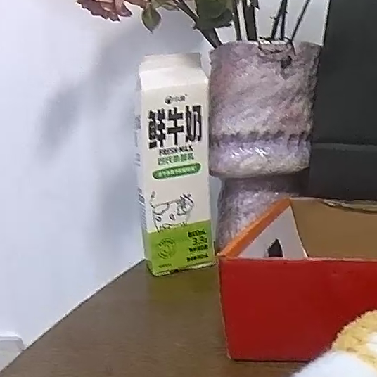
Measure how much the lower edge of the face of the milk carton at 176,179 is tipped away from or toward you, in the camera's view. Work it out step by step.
Normal (right, down, forward): [0.20, 0.10, -0.97]
Result: away from me by 5°
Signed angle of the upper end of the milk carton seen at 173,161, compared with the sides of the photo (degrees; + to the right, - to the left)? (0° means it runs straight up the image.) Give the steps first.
Ends: upper 177,52; lower 179,271
Result: 0
